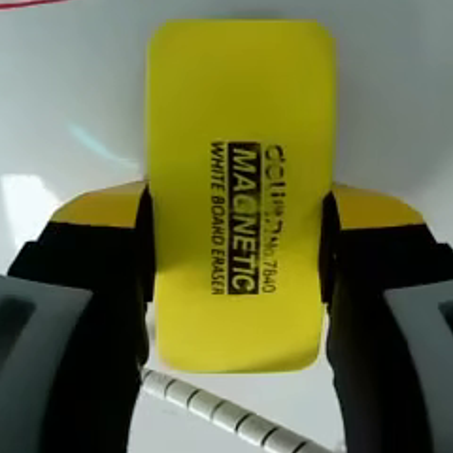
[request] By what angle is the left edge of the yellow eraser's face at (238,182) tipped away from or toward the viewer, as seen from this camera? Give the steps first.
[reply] Normal (right, down, forward): x=0.00, y=0.39, z=-0.92
Result: toward the viewer by 2 degrees
